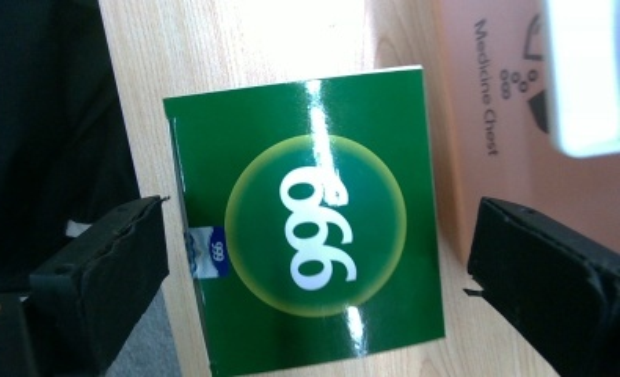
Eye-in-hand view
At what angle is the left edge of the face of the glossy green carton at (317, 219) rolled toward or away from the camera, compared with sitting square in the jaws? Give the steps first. Normal (right, down, forward): (0.15, 0.10, -0.98)
Line between the fingertips: (1.00, 0.01, 0.07)
Result: Toward by 4°.
